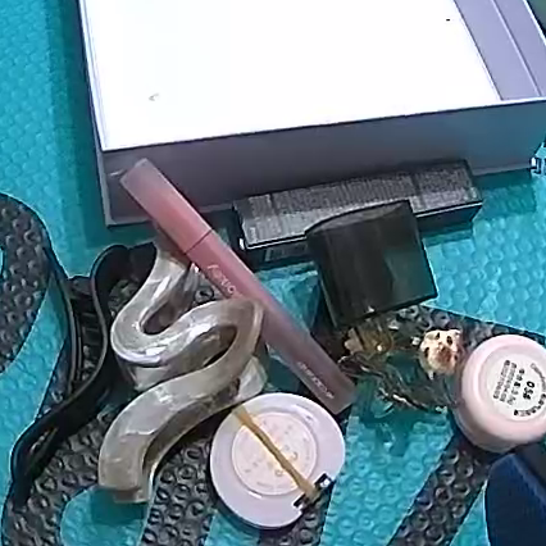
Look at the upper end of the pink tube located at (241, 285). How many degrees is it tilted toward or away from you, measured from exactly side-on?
6 degrees toward me

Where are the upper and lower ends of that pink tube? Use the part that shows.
(130, 166) and (350, 404)

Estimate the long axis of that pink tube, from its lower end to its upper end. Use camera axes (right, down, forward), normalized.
x=-0.67, y=-0.73, z=-0.11

